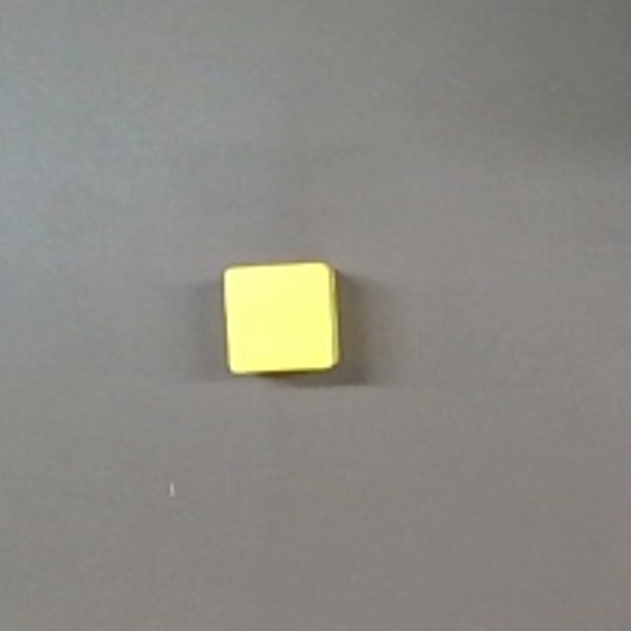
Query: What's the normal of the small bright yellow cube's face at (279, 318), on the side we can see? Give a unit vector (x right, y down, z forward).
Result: (-0.08, -0.02, -1.00)
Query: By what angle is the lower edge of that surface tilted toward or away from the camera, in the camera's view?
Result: Toward by 1°.
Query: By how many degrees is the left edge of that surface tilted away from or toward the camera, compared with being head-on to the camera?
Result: Away by 7°.
